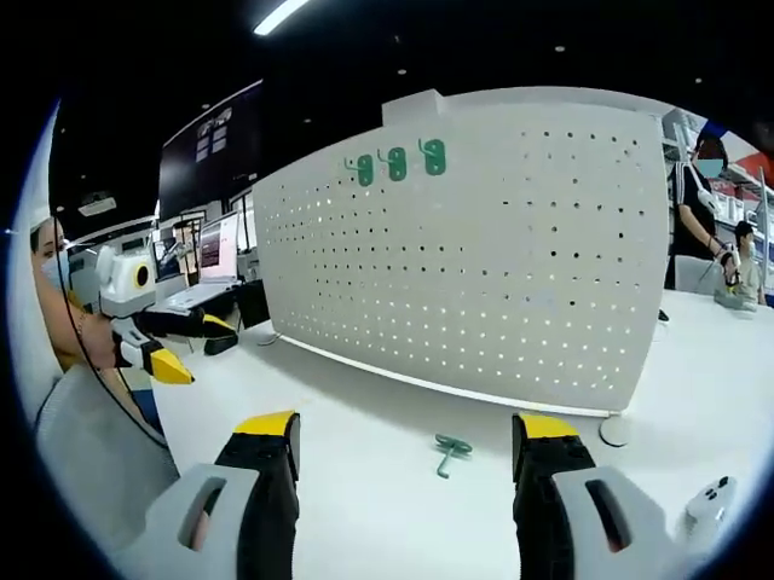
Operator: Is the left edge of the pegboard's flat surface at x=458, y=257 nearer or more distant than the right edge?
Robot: More distant.
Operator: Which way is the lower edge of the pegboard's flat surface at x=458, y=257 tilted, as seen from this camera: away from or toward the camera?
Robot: Away from the camera.
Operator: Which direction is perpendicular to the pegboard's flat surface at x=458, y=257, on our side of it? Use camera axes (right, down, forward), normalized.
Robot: [-0.56, 0.27, -0.79]
